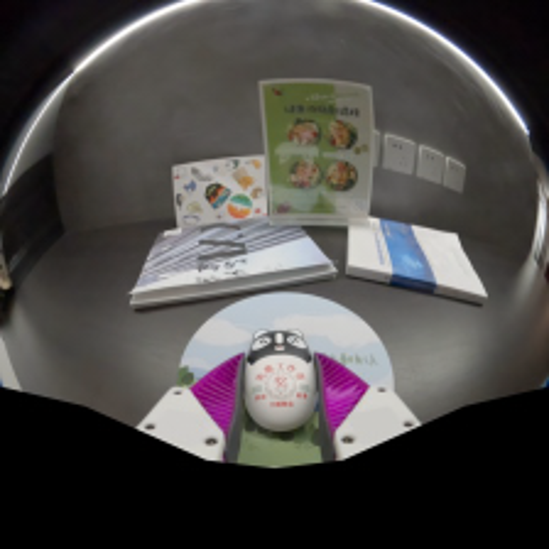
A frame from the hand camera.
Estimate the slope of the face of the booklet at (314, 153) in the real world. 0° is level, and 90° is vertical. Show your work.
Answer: Normal (right, down, forward): [-0.09, 0.60, -0.80]
Up: [-0.01, -0.80, -0.60]
Result: 90 degrees
